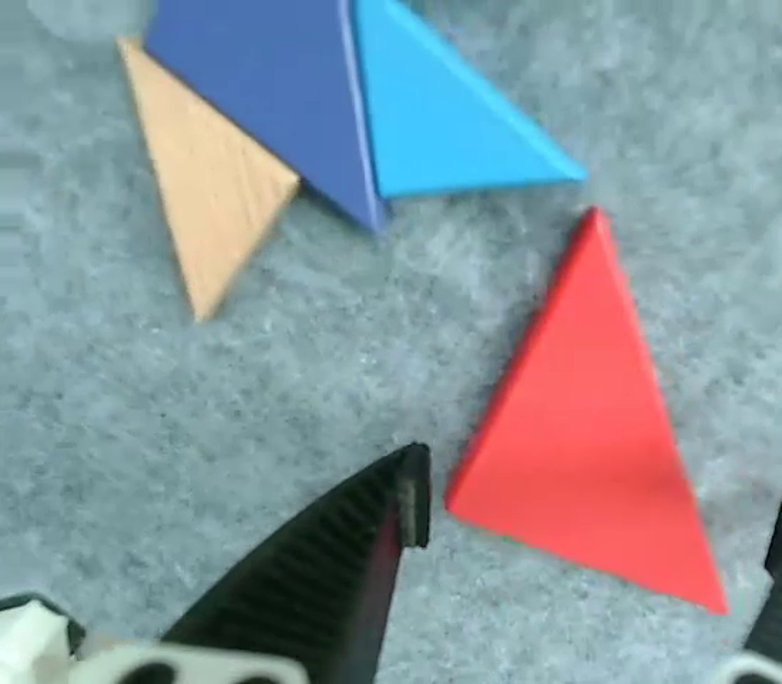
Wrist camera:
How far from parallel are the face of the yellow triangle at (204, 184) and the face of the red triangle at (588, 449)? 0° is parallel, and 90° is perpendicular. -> 2 deg
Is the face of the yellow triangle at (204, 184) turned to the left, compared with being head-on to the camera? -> yes
